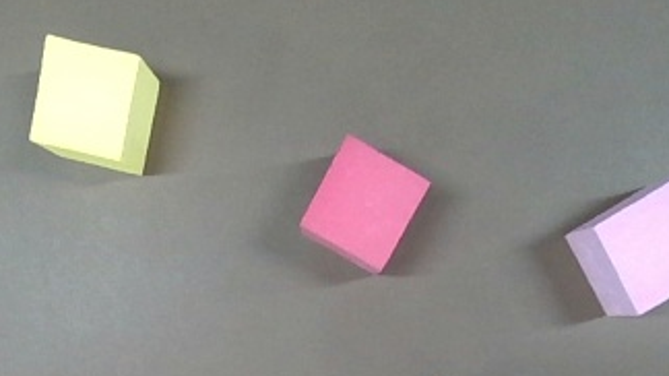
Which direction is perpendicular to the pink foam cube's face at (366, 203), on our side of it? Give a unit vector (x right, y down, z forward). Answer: [0.01, -0.14, -0.99]
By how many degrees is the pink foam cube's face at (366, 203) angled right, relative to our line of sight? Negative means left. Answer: 3
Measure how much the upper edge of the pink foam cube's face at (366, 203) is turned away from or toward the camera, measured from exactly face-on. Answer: Away from the camera by 7 degrees
